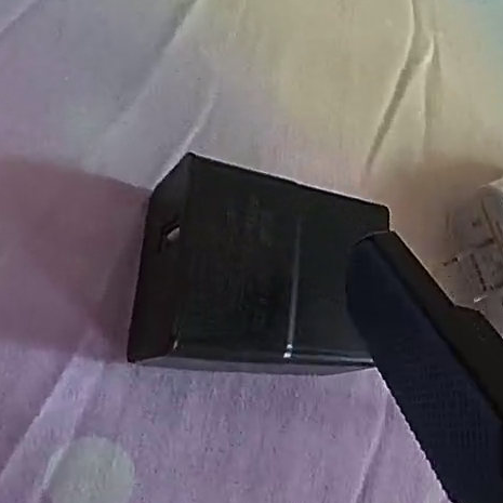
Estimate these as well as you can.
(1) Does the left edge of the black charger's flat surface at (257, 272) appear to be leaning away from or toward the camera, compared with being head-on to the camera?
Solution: Toward.
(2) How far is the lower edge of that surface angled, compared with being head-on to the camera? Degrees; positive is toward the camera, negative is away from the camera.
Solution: 12
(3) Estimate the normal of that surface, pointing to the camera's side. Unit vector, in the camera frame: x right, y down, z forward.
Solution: x=0.46, y=-0.21, z=-0.86
